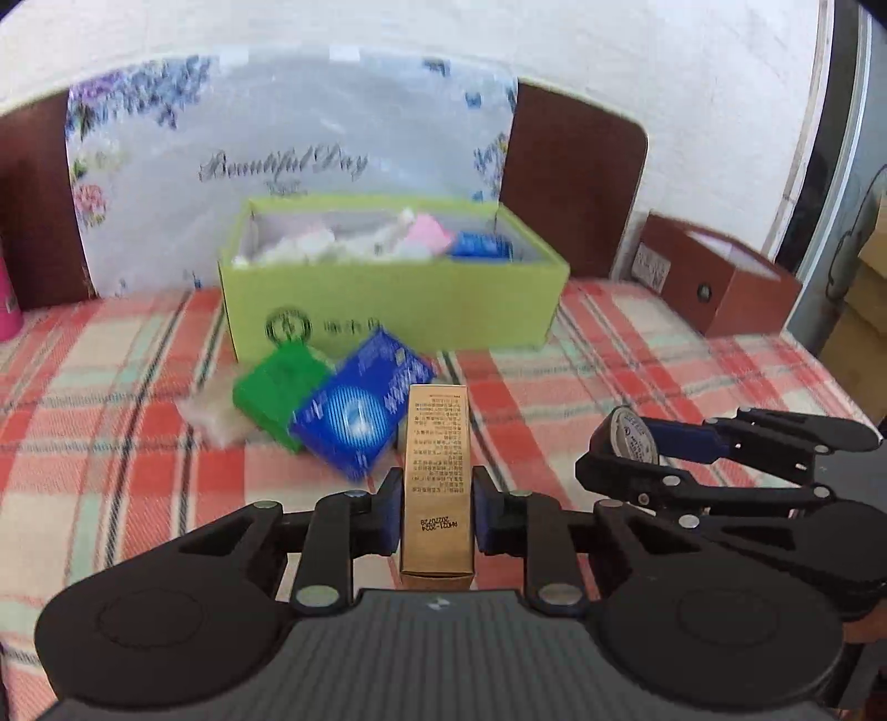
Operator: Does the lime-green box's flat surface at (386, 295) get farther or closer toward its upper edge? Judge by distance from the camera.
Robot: Closer
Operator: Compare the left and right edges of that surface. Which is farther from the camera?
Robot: The right edge
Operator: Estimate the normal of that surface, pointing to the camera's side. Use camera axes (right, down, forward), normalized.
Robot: (0.27, 0.65, -0.71)
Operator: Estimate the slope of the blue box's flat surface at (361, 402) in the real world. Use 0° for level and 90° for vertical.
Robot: 24 deg
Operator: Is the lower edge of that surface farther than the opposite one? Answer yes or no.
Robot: No
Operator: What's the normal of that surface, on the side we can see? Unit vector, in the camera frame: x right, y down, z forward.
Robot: (0.51, -0.55, -0.67)
